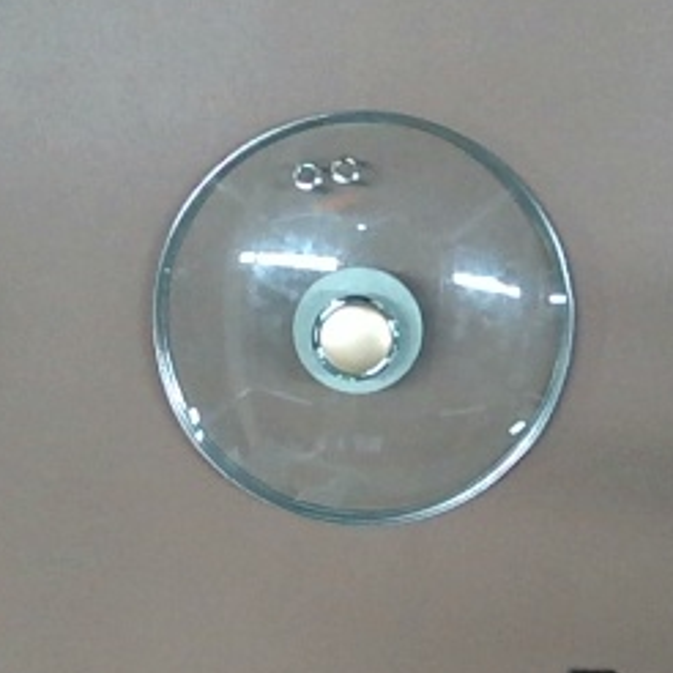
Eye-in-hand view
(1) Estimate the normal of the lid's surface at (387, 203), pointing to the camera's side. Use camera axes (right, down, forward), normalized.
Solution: [-0.04, 0.18, -0.98]
